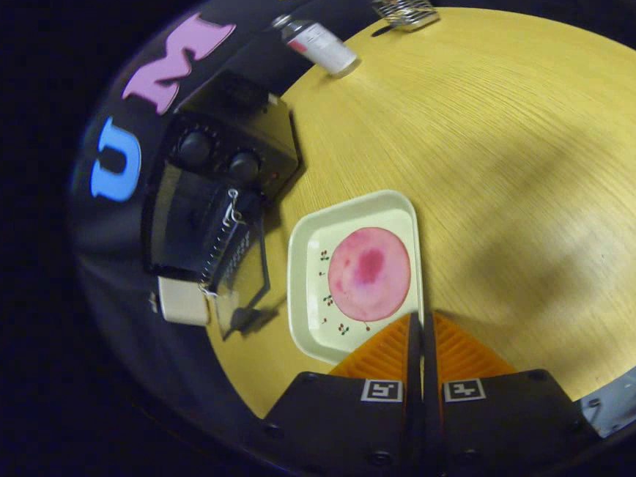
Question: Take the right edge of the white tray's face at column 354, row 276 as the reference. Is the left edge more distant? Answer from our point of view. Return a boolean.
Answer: True

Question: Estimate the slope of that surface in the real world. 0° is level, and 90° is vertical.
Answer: 2 deg

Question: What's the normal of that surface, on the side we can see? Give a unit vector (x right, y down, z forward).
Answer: x=-0.78, y=-0.20, z=-0.59

